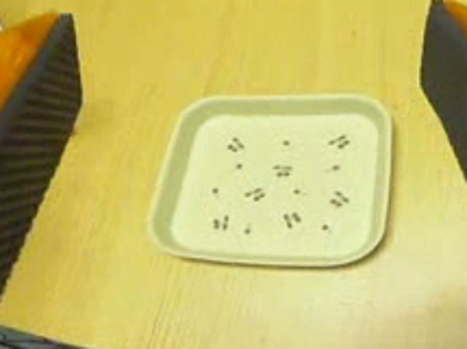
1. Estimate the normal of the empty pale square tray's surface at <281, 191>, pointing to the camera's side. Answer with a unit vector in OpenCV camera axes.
x=-0.30, y=-0.34, z=-0.89
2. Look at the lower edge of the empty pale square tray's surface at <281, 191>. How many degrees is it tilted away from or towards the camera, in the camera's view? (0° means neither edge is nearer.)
18° towards.
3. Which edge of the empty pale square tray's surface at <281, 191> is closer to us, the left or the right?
Right.
